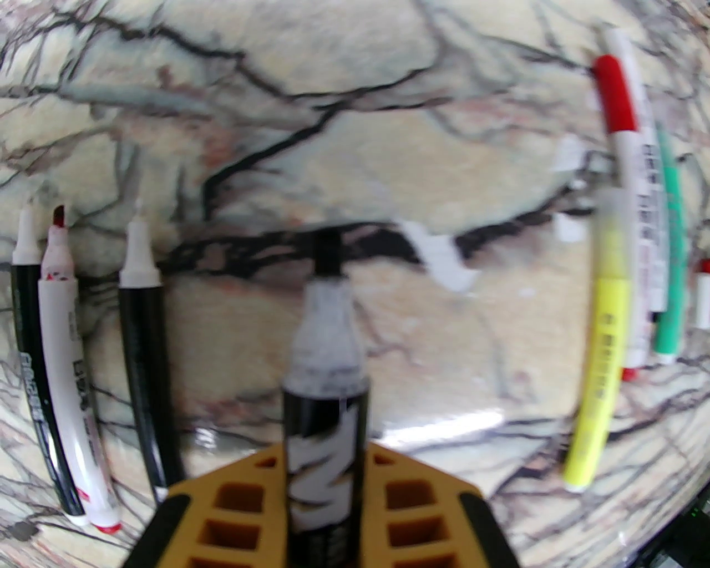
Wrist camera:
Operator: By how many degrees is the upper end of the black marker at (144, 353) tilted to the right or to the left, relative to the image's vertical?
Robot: left by 6°
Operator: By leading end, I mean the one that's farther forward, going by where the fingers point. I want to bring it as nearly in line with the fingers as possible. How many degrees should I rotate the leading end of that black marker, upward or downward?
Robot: turn it down by 63°
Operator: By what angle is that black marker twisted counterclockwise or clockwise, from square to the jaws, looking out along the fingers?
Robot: CCW by 3°
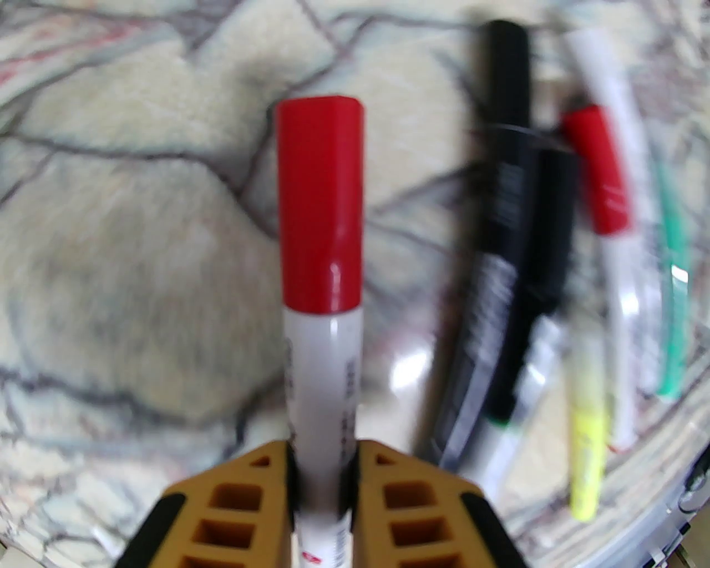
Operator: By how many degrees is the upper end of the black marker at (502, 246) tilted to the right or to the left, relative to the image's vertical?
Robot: right by 8°
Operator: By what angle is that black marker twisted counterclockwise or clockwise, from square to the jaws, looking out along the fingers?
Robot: CW by 5°
